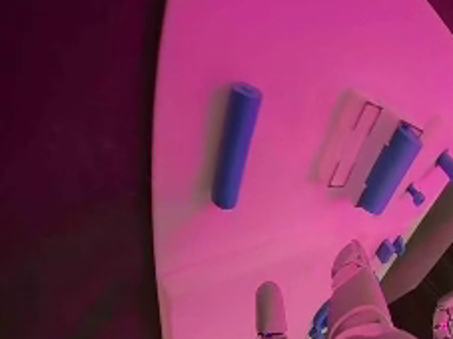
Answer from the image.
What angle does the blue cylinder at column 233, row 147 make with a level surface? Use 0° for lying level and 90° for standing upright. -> 1°.
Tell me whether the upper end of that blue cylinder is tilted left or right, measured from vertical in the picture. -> Right.
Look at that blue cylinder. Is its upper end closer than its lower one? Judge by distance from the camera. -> Yes.
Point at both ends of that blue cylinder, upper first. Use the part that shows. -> column 248, row 85 and column 222, row 208
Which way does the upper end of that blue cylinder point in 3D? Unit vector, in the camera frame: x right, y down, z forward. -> x=0.18, y=-0.85, z=-0.49
